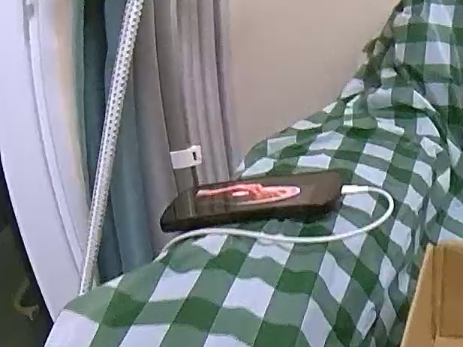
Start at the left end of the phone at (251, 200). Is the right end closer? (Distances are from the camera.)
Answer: Yes.
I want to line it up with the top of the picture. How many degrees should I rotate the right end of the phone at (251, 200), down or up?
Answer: Turn it 8° down.
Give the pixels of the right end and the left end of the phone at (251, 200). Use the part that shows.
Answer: (344, 190) and (159, 215)
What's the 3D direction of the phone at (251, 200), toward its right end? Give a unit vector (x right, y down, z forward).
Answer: [0.97, -0.08, -0.24]
